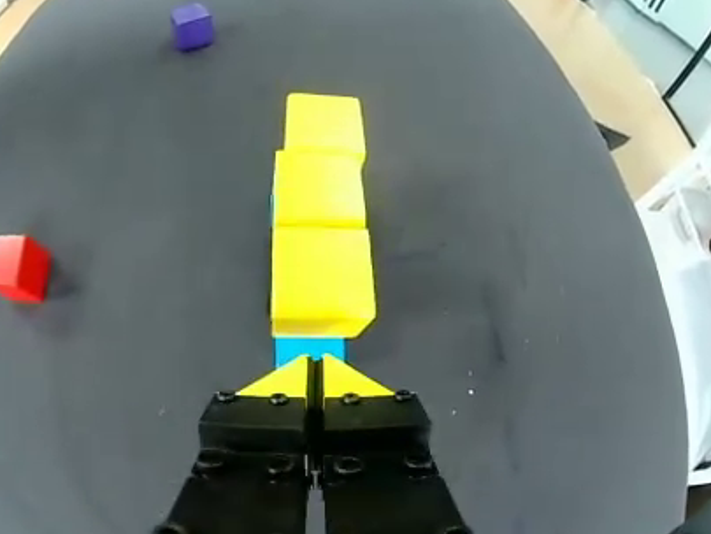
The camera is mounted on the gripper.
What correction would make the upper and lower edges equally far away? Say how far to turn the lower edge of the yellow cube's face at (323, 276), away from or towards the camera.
Turn it 19° away from the camera
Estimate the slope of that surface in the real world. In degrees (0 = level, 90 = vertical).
1°
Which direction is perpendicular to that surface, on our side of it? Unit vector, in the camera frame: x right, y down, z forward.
(0.19, -0.35, -0.91)
